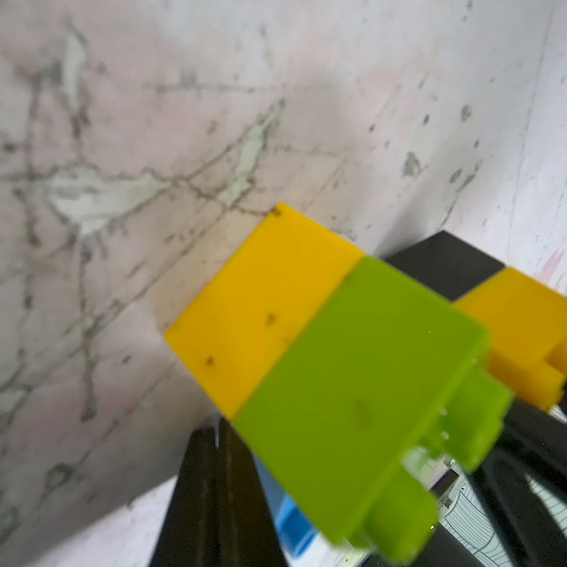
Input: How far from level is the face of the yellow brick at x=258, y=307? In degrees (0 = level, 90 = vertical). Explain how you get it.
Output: Normal (right, down, forward): [-0.30, -0.44, -0.85]
Up: [0.70, 0.51, -0.51]
Result: 90°
